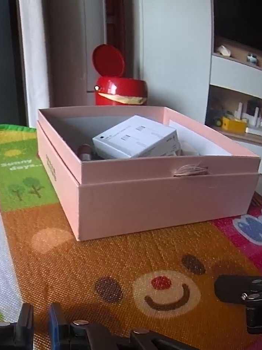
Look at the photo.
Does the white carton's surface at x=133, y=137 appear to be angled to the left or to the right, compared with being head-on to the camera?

left

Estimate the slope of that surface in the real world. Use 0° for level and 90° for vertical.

21°

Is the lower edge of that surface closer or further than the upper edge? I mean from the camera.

closer

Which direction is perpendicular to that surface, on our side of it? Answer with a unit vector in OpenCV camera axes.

(-0.15, -0.78, -0.61)

